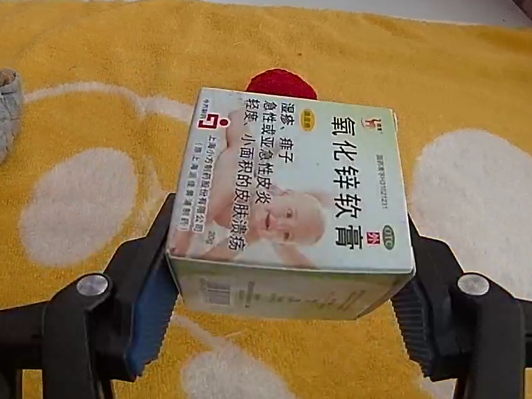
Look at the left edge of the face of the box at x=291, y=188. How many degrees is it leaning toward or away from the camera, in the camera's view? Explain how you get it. Normal (right, down, forward): [0.08, -0.42, -0.91]
Result: 8 degrees toward
